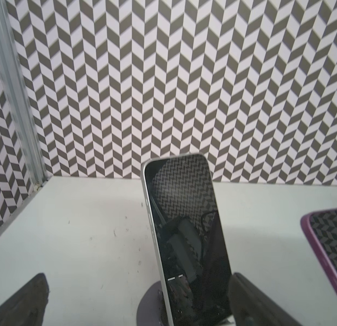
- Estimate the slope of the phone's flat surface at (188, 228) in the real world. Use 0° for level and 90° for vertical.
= 57 degrees
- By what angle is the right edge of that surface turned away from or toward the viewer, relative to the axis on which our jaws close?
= Away from the viewer by 7 degrees
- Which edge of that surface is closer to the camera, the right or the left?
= The left edge
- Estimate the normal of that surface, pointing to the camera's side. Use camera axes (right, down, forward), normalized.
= (0.31, -0.14, -0.94)
